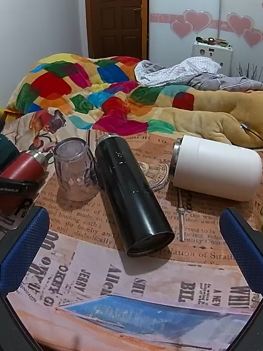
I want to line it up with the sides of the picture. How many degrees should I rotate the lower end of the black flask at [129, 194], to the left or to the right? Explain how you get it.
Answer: Ends: lower [156, 251]; upper [104, 136]
Result: turn it 24 degrees to the left
